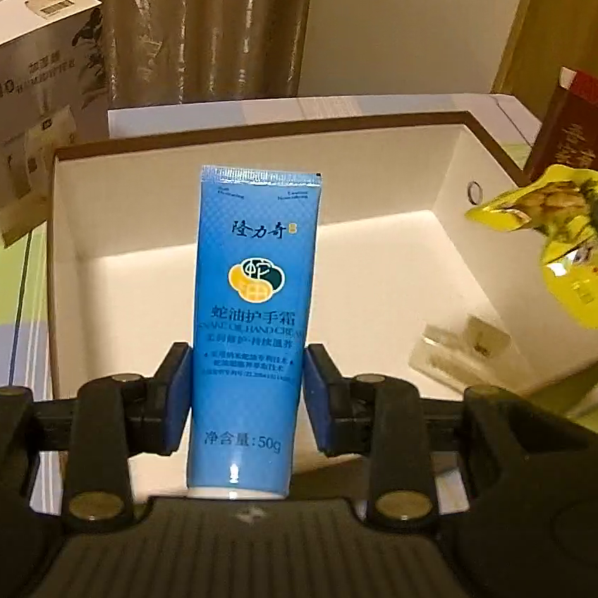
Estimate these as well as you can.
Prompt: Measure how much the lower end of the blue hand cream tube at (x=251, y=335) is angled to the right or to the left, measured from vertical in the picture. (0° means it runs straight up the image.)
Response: 6° left.

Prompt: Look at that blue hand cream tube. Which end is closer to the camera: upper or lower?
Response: Upper.

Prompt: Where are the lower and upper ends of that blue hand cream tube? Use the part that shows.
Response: (x=234, y=500) and (x=267, y=168)

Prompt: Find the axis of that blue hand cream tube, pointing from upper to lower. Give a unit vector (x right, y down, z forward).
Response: x=-0.10, y=0.99, z=0.12

